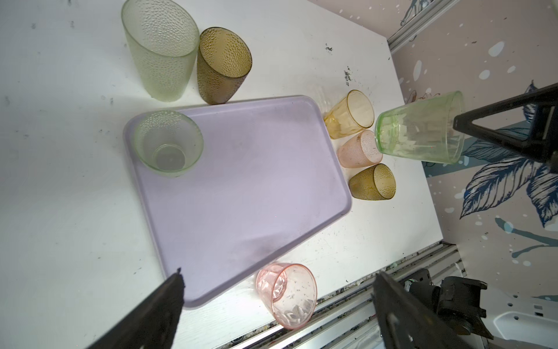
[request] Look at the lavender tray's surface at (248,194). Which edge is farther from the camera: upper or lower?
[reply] upper
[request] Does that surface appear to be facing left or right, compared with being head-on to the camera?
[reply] right
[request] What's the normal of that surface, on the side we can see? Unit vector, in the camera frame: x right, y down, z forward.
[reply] x=0.47, y=-0.23, z=-0.85
